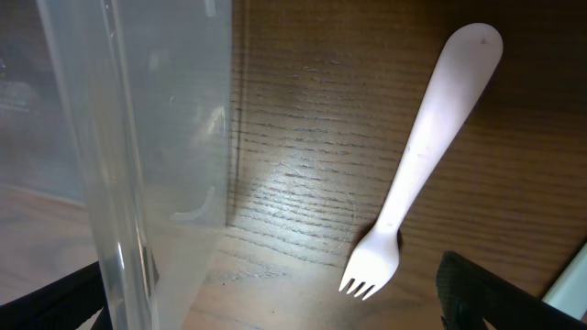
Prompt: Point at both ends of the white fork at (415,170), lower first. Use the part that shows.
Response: (354,298) and (483,23)

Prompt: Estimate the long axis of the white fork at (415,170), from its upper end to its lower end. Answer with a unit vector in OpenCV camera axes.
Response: (-0.23, 0.87, 0.44)

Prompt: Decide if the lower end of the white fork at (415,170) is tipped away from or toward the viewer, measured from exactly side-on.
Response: away from the viewer

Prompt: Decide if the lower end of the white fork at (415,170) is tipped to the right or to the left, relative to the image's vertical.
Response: to the left

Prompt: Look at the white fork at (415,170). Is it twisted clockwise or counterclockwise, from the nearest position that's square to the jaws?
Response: clockwise

